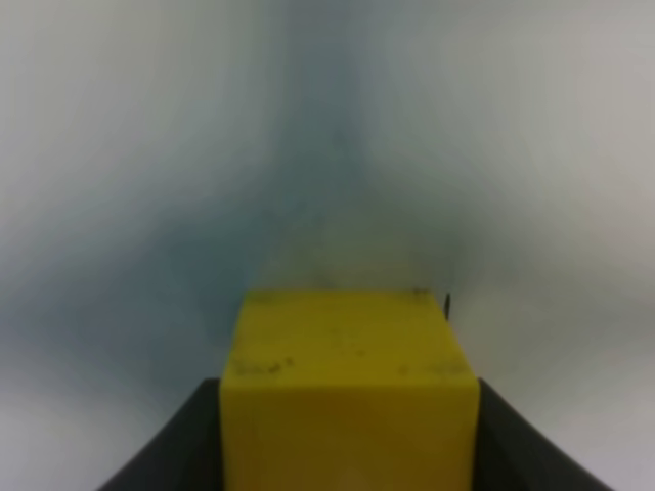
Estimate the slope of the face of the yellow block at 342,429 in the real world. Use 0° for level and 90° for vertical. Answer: 6 degrees.
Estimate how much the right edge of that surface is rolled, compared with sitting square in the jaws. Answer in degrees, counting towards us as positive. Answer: -4
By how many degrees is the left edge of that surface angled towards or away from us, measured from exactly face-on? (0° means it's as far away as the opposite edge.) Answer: Towards by 6 degrees.
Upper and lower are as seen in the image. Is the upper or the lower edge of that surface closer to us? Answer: Upper.
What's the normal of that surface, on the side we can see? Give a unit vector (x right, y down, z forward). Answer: [0.07, 0.23, -0.97]
